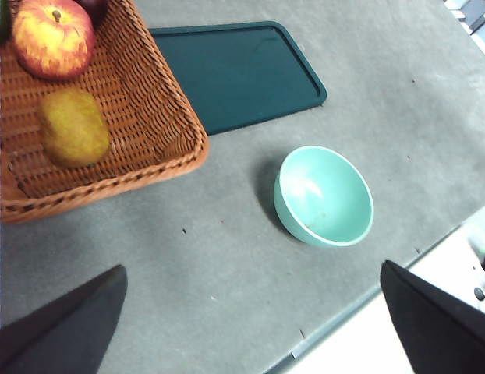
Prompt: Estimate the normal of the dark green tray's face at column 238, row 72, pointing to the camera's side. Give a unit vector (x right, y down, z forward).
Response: (0.37, -0.45, -0.81)

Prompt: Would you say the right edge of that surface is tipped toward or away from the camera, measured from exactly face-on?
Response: away

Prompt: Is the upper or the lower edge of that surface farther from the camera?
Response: upper

